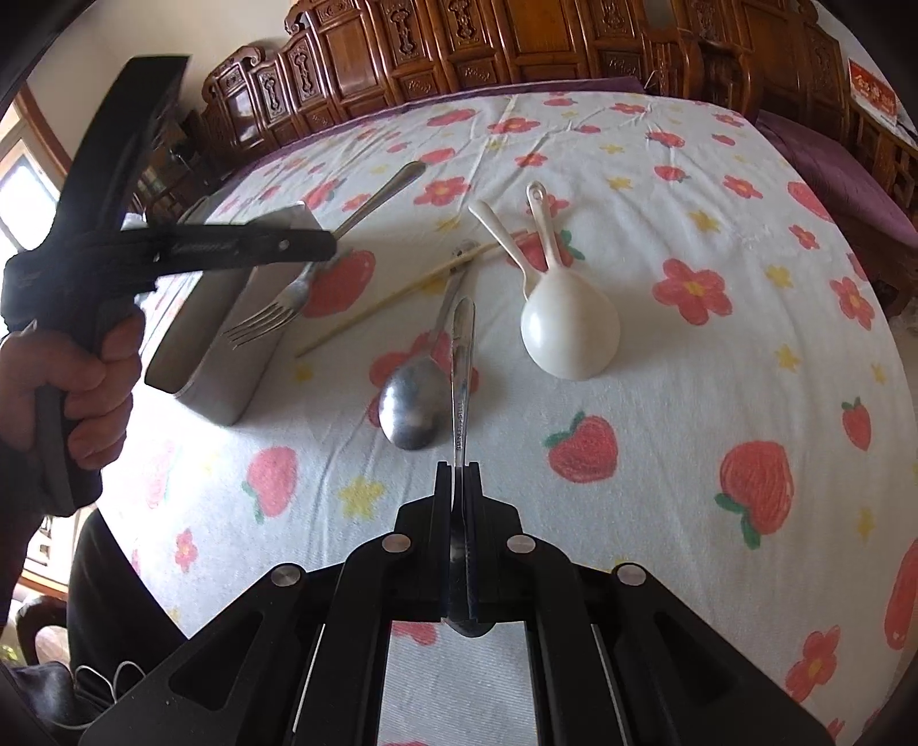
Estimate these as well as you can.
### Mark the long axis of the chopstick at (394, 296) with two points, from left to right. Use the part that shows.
(294, 358) and (497, 241)

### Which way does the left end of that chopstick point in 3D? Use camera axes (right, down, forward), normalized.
x=-0.88, y=0.48, z=0.03

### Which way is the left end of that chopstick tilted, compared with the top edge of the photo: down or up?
Down.

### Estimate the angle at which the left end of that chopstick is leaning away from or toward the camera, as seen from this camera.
5° away from the camera.

